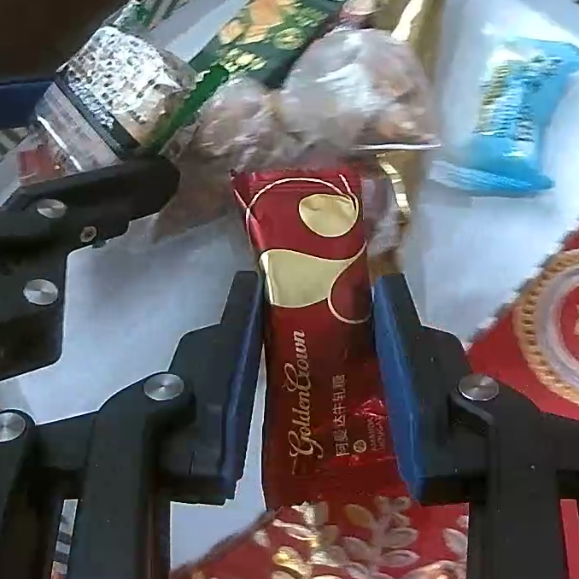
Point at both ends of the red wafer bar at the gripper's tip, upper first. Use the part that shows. <303, 164> and <335, 505>
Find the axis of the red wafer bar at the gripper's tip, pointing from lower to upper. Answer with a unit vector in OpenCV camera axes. (-0.08, -0.98, 0.17)
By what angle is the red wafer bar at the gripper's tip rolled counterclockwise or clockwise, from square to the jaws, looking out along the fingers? counterclockwise by 7°
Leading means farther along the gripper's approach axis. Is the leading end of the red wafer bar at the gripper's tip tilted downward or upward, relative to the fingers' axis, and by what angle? upward by 52°
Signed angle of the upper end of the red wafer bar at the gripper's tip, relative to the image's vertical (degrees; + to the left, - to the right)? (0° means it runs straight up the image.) 5
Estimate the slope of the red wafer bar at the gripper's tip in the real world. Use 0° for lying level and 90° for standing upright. 6°
